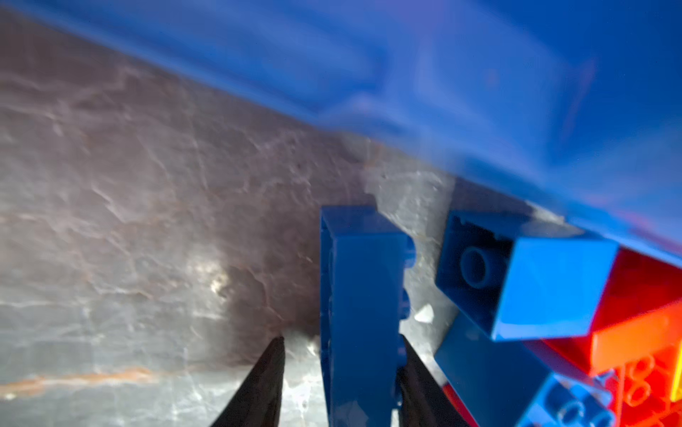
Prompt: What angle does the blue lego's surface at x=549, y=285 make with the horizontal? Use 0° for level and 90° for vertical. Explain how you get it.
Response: Normal (right, down, forward): (0.18, 0.24, -0.95)
Up: (0.19, 0.25, -0.95)
Result: 1°.

